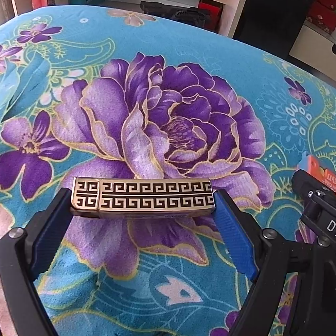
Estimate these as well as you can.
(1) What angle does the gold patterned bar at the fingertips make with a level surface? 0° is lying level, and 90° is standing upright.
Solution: 1 degree.
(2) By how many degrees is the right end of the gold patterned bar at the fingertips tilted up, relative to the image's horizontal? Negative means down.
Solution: 1
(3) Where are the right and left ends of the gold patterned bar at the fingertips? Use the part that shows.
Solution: x=214, y=195 and x=71, y=197
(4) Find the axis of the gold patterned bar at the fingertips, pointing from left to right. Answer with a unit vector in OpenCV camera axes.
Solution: x=0.98, y=-0.01, z=0.20
